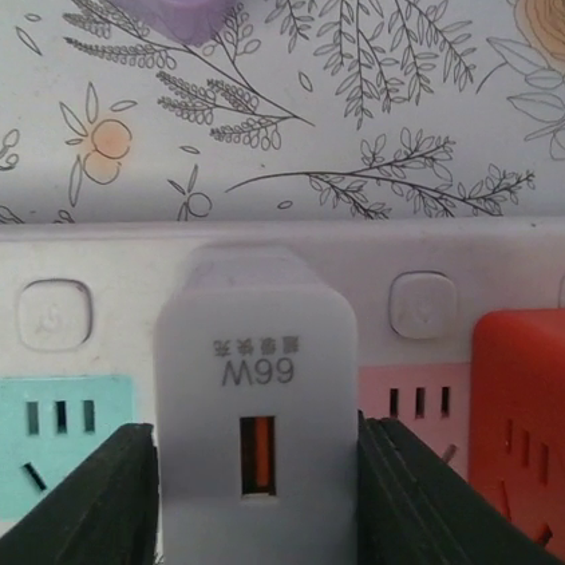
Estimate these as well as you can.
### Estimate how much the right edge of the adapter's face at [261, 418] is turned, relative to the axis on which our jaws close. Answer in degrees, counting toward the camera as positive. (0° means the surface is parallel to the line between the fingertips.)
-6

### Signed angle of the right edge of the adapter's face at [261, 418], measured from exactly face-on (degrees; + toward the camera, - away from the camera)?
-6

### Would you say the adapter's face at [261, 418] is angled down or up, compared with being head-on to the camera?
down

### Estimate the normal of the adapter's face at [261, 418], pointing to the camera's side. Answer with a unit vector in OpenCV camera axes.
[0.13, 0.17, -0.98]

